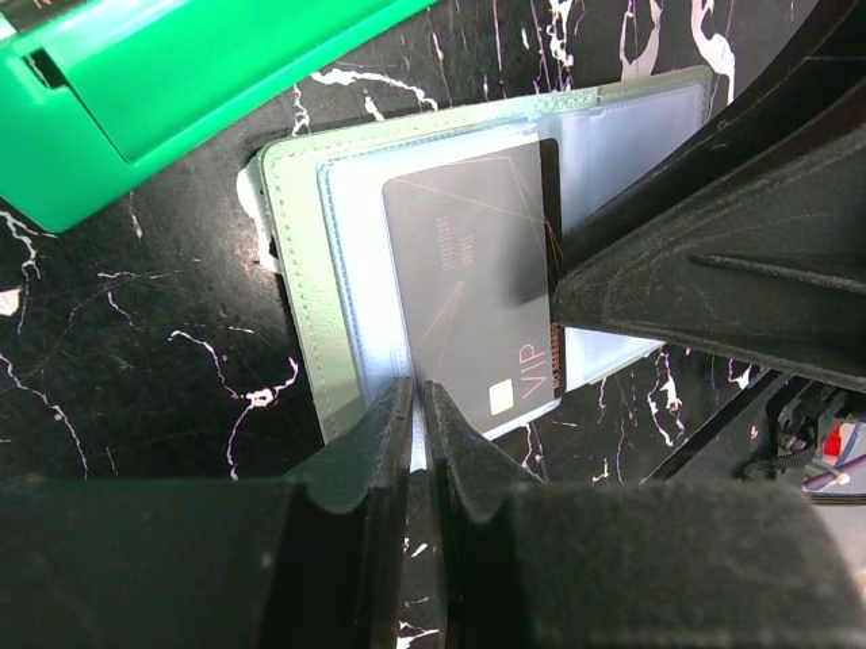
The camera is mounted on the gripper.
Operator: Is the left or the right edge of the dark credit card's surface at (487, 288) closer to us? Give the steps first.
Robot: Normal (right, down, forward): x=0.50, y=0.27, z=-0.82
Result: left
